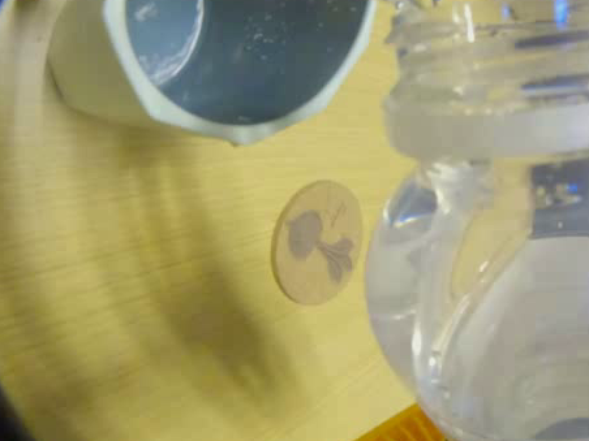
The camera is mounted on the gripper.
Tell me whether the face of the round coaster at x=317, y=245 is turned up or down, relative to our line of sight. down
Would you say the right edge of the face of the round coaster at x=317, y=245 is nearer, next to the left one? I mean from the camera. no
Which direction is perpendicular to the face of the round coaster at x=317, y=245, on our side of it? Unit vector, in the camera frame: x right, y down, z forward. [0.70, 0.18, -0.69]
